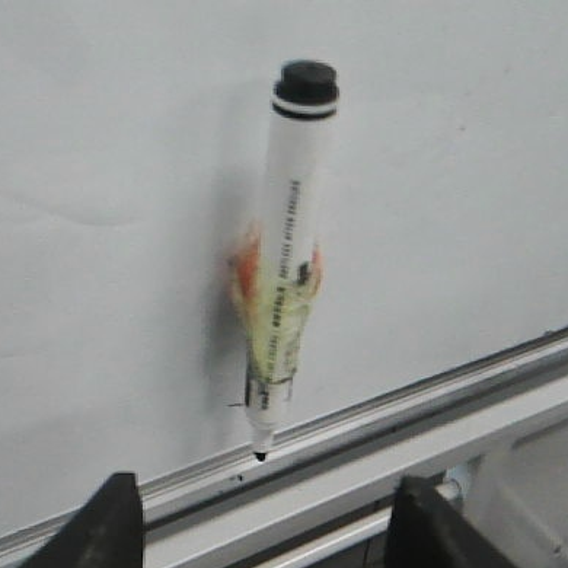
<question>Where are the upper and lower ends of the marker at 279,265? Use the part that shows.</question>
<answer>303,60 and 256,460</answer>
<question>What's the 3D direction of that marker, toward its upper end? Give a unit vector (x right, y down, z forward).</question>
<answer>x=0.10, y=-0.81, z=-0.58</answer>
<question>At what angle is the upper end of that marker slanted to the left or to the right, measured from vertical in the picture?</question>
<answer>7° to the right</answer>
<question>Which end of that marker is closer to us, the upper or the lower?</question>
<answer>the upper end</answer>
